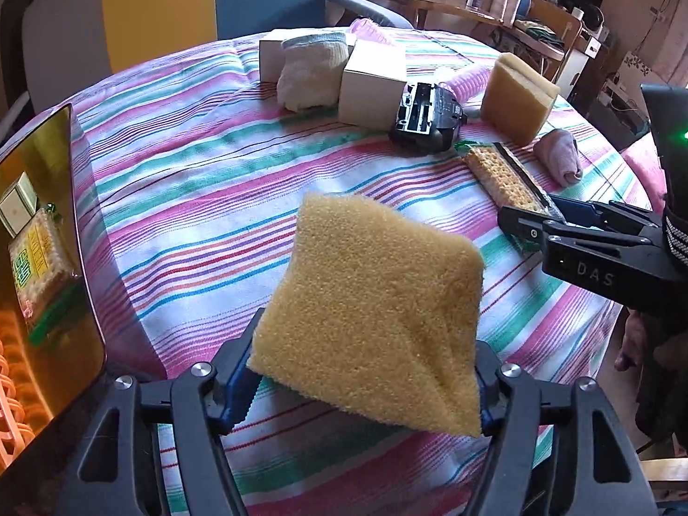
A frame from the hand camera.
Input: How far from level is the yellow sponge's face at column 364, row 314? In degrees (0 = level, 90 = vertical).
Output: 16°
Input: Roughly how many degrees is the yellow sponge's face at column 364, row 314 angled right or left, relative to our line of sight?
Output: left by 2°
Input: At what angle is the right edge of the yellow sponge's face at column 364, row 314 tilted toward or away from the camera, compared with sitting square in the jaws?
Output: toward by 4°
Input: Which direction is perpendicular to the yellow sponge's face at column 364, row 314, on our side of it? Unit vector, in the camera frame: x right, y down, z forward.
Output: x=-0.09, y=-0.30, z=-0.95
